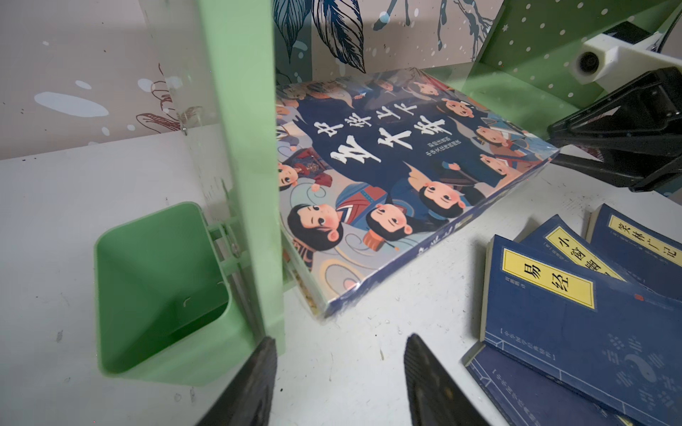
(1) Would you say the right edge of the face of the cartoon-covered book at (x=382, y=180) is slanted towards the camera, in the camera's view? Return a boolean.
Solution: False
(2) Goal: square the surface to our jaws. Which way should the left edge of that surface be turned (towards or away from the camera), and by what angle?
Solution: Turn it away from the camera by 6 degrees
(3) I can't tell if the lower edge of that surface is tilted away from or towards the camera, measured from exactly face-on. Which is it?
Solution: Towards
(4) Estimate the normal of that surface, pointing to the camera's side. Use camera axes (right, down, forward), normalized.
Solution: x=0.12, y=-0.66, z=-0.74
